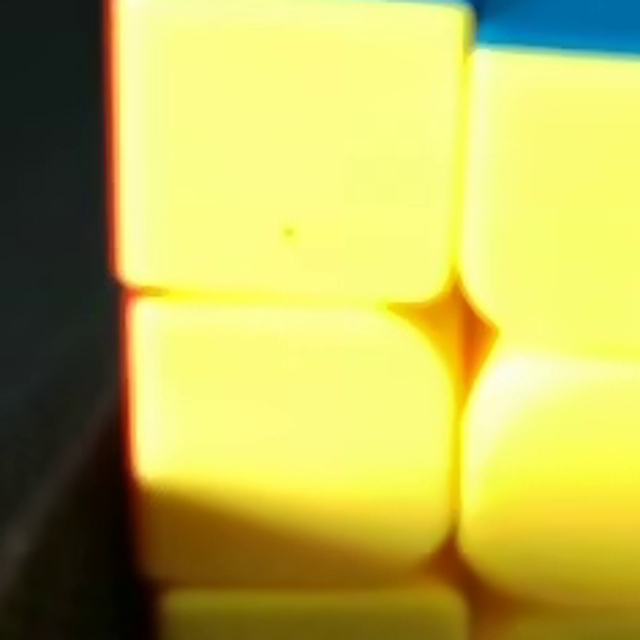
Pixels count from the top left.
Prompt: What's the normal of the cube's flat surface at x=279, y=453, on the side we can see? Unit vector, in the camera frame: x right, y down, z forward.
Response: x=-0.15, y=0.59, z=-0.79

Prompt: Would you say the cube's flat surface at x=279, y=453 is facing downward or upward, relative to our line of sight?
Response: downward

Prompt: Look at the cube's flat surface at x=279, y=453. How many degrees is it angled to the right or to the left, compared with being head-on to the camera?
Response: to the left by 12°

